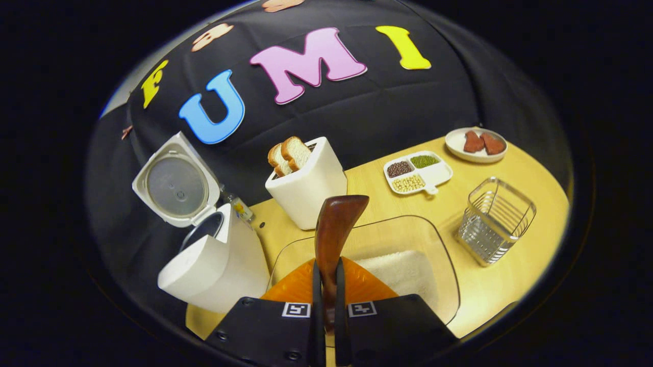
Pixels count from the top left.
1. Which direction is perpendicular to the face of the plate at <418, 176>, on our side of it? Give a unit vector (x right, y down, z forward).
(-0.46, -0.74, -0.48)
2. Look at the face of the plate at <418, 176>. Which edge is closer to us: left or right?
right
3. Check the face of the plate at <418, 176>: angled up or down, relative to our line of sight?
up
